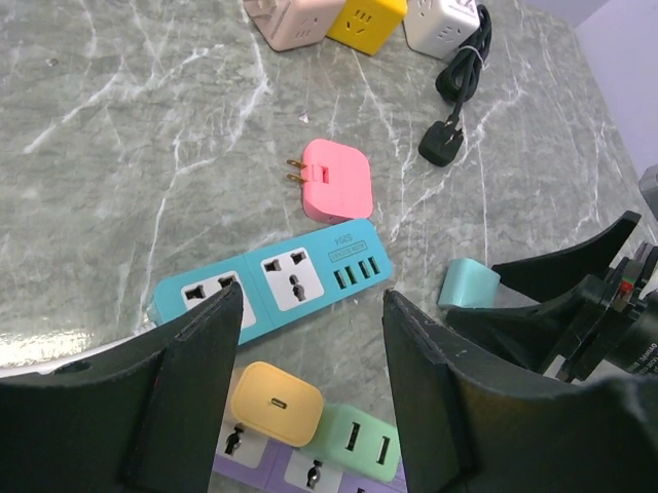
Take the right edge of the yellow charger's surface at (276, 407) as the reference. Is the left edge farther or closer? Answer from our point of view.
Closer.
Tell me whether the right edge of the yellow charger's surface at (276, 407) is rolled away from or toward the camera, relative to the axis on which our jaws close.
Away.
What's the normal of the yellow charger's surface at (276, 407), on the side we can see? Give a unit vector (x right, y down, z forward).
[0.46, -0.32, -0.83]
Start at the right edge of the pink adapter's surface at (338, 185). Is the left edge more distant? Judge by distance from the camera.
No.
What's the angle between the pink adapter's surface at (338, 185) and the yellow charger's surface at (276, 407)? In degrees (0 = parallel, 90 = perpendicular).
0°.
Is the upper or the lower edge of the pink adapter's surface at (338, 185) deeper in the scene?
Upper.
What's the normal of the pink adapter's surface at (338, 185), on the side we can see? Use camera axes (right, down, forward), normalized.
[0.45, -0.33, -0.83]
